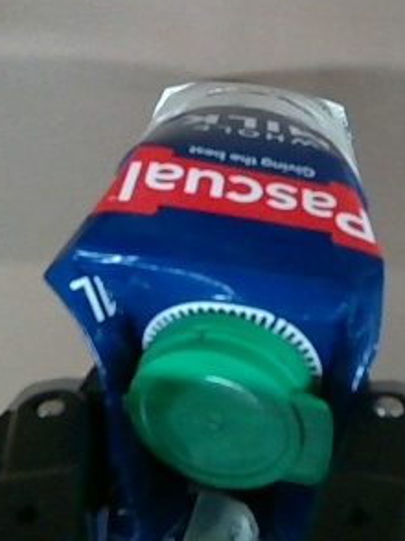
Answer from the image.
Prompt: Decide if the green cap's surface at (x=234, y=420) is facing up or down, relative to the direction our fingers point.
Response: Down

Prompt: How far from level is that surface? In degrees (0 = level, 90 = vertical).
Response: 11°

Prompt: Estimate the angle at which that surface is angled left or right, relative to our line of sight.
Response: Left by 12°

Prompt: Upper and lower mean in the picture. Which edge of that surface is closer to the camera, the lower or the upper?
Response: The upper edge

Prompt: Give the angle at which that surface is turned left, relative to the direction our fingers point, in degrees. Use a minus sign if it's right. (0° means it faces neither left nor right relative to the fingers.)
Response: 6

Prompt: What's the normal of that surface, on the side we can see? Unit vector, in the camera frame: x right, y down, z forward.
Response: [-0.20, 0.52, -0.83]

